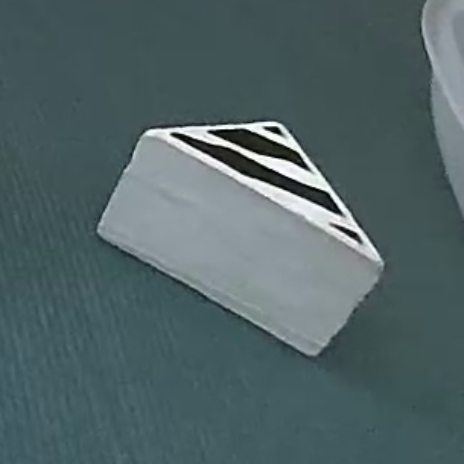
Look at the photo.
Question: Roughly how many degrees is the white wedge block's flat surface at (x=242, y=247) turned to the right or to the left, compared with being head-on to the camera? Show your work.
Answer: Normal (right, down, forward): x=-0.11, y=0.59, z=-0.80
Result: left by 8°

